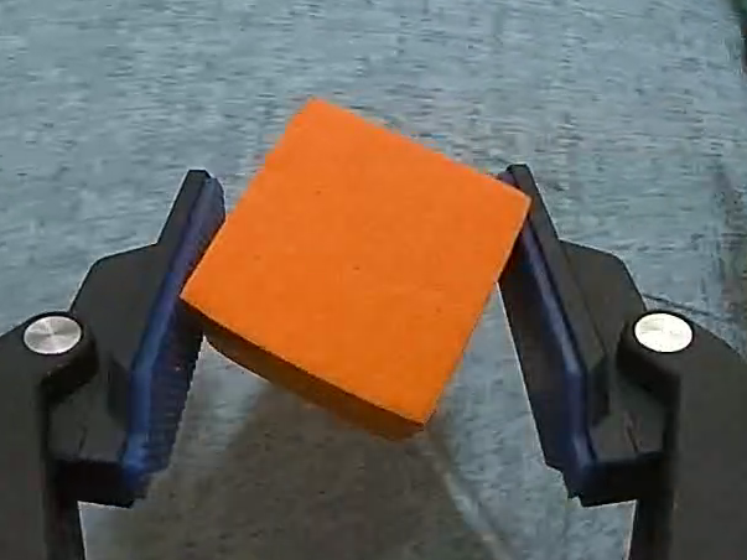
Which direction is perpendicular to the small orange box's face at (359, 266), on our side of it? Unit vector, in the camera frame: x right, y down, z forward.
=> [0.10, -0.36, -0.93]
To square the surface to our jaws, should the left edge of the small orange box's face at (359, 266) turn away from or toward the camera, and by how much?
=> turn it 4° away from the camera
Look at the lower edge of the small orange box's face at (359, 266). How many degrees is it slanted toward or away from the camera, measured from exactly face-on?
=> 22° toward
